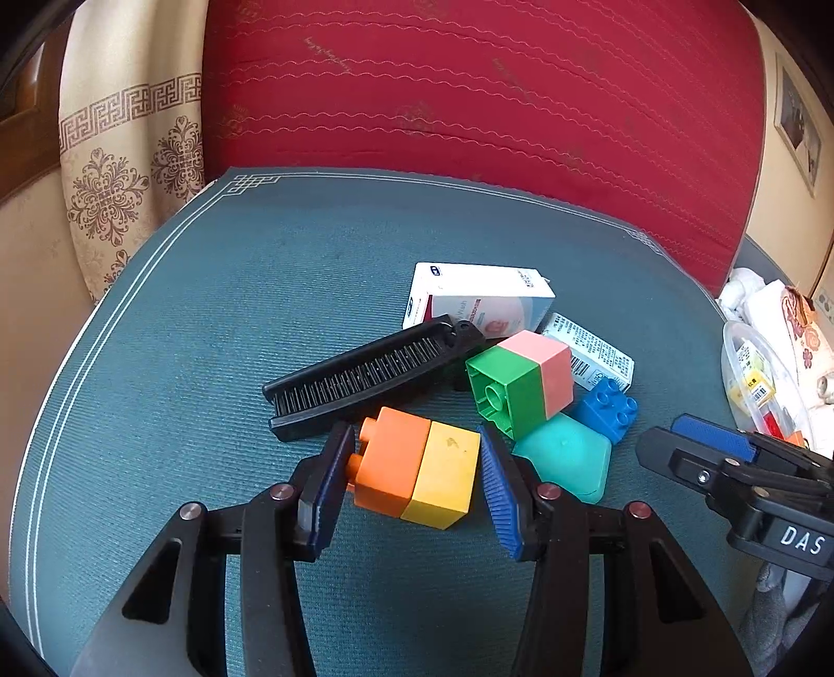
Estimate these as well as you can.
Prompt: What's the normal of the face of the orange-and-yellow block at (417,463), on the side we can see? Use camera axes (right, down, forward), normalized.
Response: [0.17, -0.63, -0.76]

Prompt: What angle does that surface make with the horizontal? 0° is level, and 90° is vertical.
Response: 5°

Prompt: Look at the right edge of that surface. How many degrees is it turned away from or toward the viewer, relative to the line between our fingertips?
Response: away by 8°

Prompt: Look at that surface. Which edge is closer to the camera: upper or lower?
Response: lower

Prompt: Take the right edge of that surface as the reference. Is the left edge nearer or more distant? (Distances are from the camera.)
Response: nearer

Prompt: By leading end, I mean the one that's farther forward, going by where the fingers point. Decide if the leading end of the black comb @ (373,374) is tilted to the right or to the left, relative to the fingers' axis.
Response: right

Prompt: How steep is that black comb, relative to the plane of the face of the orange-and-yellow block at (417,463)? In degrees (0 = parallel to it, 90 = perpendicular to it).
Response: 11°

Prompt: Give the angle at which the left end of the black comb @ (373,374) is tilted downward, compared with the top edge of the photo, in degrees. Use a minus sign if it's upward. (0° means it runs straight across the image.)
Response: 23

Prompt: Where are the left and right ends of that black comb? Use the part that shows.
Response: (266,419) and (480,329)

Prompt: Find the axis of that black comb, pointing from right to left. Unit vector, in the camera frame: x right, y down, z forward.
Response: [-0.90, 0.37, -0.26]

